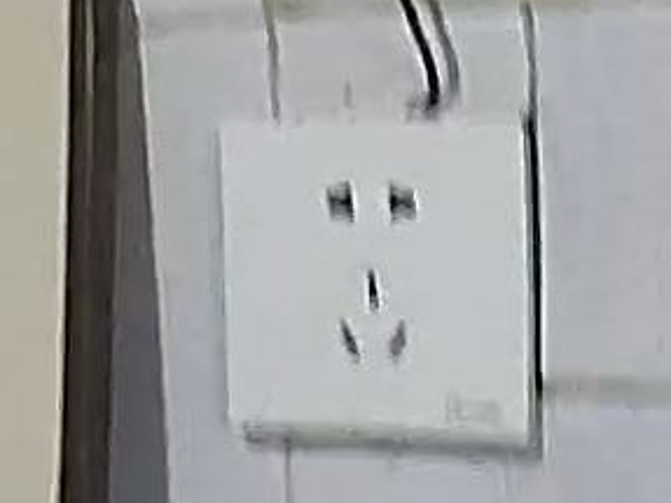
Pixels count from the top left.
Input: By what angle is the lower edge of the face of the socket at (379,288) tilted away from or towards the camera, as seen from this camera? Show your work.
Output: Normal (right, down, forward): [-0.33, -0.12, -0.94]
Result: Towards the camera by 6 degrees
